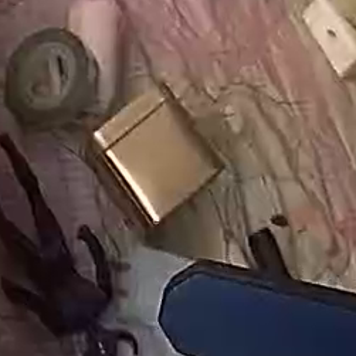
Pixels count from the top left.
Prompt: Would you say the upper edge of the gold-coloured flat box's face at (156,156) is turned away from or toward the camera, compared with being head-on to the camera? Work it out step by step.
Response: Normal (right, down, forward): (0.10, -0.15, -0.98)
Result: Away

